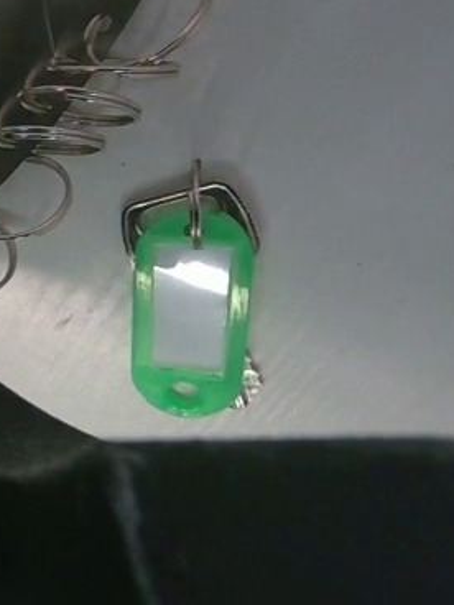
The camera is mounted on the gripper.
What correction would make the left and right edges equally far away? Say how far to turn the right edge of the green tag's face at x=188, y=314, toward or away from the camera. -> 0 deg
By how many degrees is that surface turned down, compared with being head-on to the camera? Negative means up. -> 30
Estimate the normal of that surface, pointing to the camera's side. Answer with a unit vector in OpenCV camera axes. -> x=0.04, y=0.49, z=-0.87
